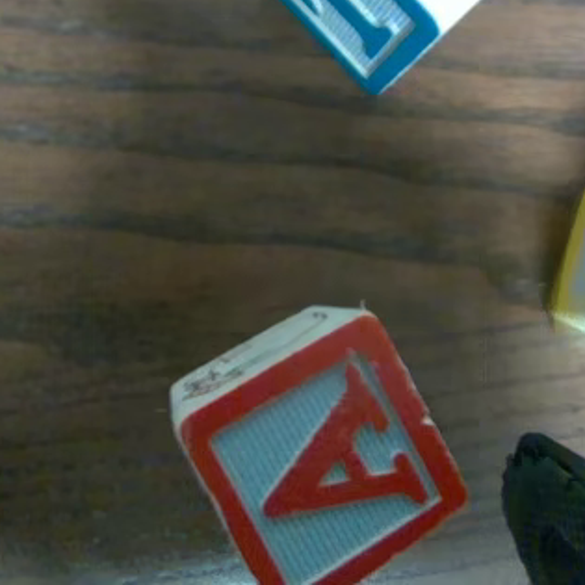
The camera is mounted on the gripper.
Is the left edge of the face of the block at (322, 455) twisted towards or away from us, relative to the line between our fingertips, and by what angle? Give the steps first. Normal (right, down, forward): (0.21, -0.01, -0.98)
Line between the fingertips: (1.00, 0.01, 0.08)
Result: 8 degrees towards us
